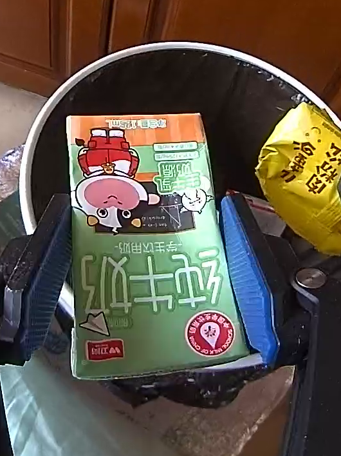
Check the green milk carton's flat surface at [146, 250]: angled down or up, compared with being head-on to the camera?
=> up
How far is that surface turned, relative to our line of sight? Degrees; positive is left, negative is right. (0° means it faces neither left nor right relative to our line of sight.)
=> -5
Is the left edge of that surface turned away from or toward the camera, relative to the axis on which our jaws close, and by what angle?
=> toward by 4°
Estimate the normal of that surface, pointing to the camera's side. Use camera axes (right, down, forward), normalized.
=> [0.14, -0.33, -0.93]
